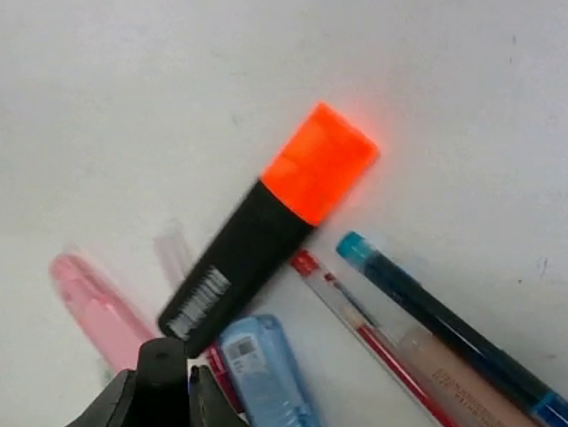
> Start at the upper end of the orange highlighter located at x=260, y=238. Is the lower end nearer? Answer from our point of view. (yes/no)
no
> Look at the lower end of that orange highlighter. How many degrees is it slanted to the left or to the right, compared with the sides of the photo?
39 degrees to the left
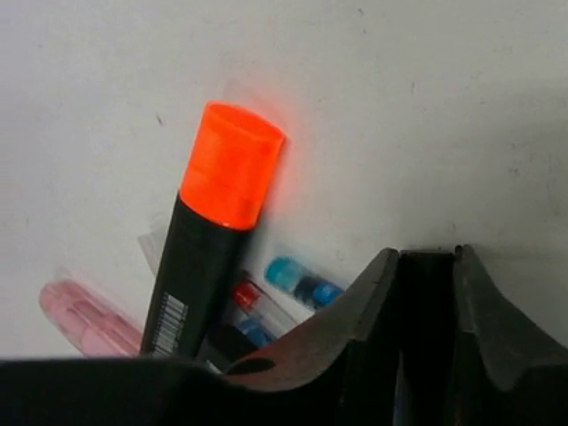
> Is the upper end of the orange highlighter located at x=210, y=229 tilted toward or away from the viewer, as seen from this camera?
toward the viewer
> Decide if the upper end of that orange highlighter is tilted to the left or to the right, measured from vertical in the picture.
to the right
